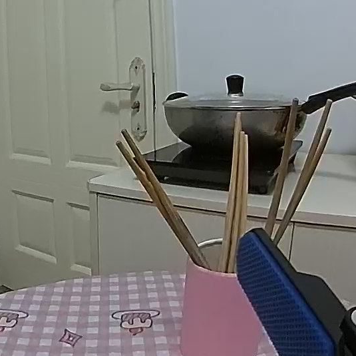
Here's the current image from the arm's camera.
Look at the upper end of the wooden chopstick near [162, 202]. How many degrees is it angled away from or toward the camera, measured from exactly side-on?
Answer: 23° toward
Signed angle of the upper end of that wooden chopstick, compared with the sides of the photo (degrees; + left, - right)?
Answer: 32
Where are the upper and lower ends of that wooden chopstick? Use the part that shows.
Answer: [119, 133] and [205, 270]
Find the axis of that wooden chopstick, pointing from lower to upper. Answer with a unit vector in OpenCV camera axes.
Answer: [-0.50, -0.80, -0.34]
